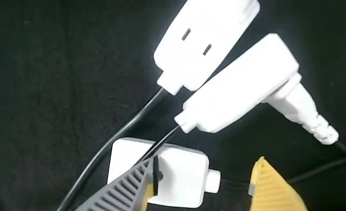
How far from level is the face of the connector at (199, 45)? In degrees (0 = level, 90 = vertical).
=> 4°
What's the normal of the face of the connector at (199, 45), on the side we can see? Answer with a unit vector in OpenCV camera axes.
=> x=-0.08, y=0.11, z=-0.99
